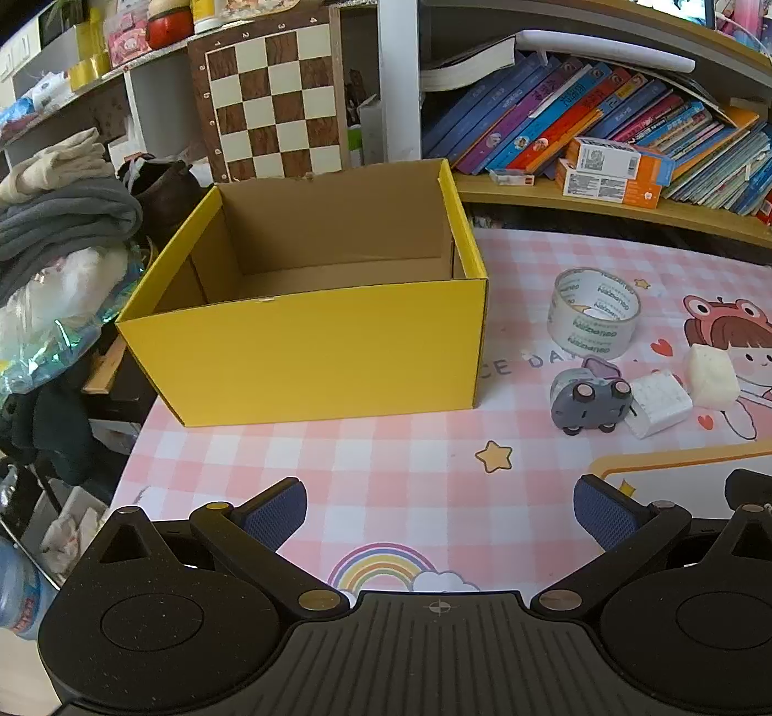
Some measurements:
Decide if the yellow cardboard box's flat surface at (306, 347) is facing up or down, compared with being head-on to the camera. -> down
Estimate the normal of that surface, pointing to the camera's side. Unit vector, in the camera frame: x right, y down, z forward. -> [0.02, 0.72, -0.70]
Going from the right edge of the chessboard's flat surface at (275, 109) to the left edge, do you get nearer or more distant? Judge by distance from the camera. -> more distant
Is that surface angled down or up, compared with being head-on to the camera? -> down
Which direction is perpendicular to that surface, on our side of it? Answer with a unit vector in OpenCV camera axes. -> [-0.08, 0.71, -0.70]
